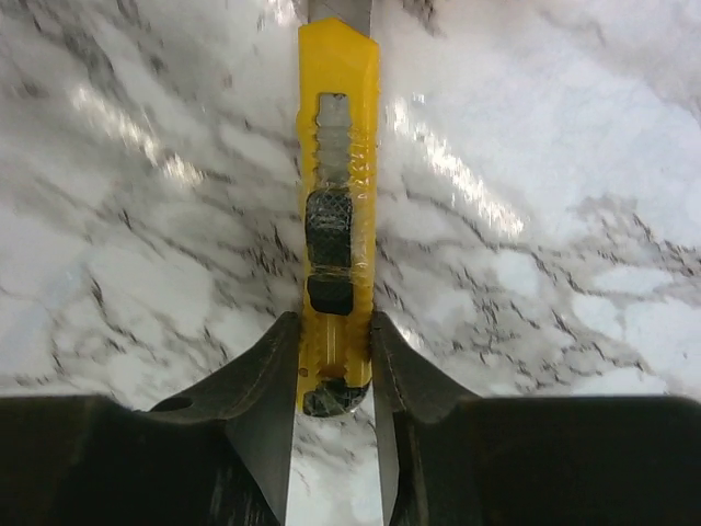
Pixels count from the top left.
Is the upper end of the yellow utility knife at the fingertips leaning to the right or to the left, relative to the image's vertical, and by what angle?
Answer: 1° to the right
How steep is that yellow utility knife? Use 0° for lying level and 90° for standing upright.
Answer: 6°
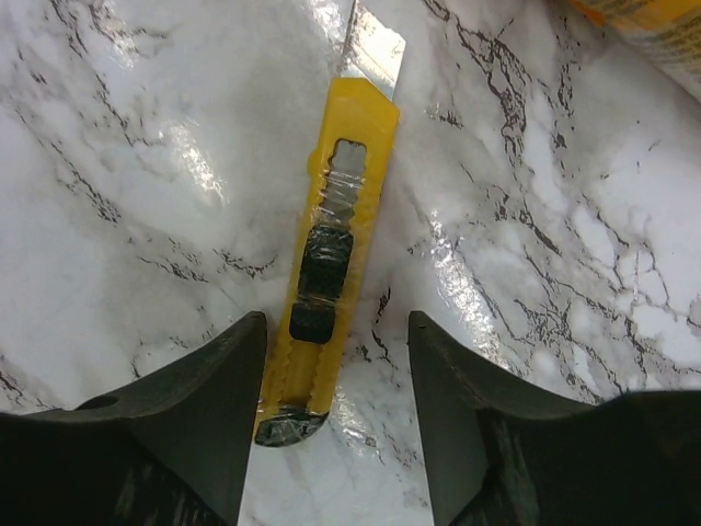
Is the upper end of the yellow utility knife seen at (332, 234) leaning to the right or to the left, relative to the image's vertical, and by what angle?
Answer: 12° to the right
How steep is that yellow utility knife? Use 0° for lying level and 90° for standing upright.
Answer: 3°
